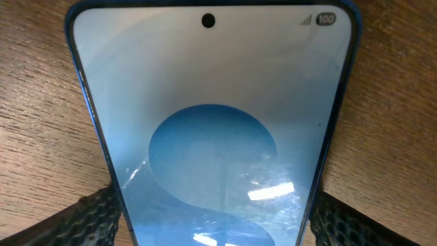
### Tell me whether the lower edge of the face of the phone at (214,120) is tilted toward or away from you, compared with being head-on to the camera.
away from me

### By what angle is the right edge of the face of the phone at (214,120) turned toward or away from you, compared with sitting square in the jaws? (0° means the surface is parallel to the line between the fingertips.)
1° toward me

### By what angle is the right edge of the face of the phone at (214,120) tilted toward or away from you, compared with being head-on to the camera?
2° toward me

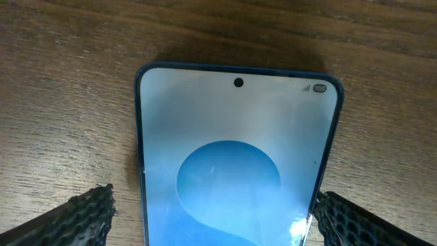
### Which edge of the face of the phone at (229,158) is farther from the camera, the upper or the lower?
the lower edge

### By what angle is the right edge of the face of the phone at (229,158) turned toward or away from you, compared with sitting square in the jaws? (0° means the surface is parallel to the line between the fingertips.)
1° toward me

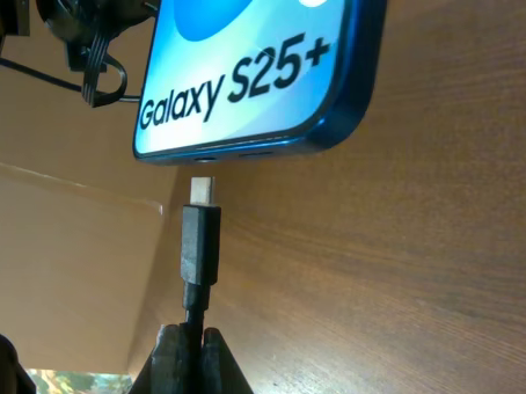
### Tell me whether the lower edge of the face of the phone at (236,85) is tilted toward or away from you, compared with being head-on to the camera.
toward me

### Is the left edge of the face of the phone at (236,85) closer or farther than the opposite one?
farther

